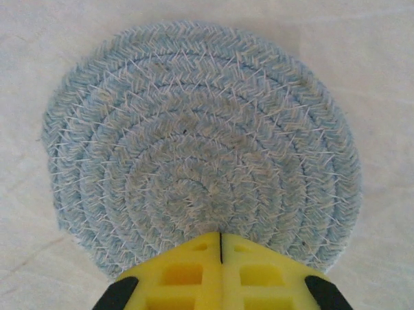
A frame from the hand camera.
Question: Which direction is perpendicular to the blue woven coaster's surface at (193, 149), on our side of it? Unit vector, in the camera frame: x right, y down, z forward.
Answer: [-0.14, 0.33, -0.94]

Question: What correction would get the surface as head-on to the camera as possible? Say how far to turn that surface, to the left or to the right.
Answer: turn it right by 11 deg

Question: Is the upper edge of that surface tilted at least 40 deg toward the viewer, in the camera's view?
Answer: nope

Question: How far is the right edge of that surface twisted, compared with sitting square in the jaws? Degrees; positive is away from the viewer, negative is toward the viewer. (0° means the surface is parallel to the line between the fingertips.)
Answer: -5

